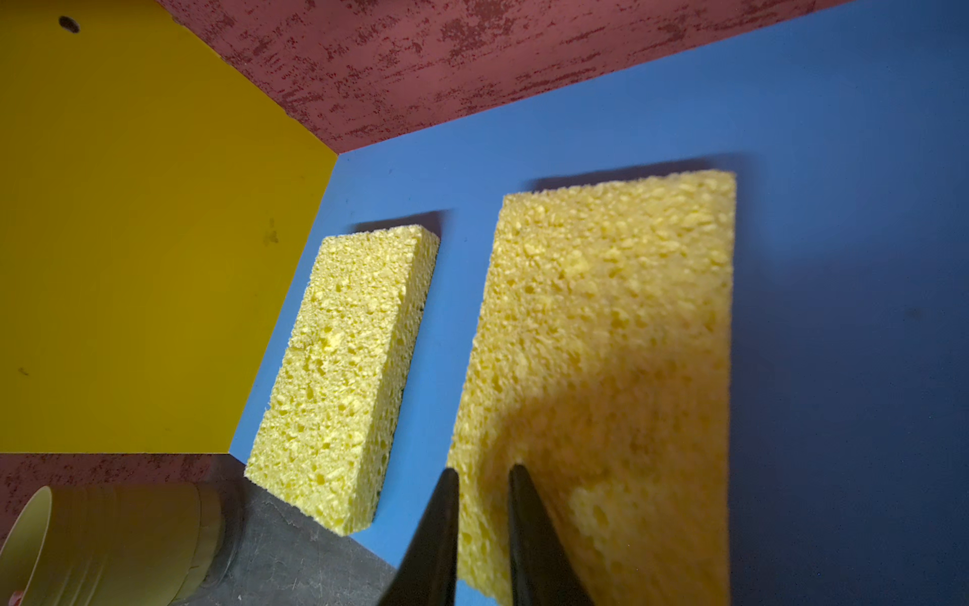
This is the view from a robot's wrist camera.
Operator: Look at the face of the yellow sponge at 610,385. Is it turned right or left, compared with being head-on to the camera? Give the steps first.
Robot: Normal (right, down, forward): (-0.48, -0.34, -0.81)
Result: left
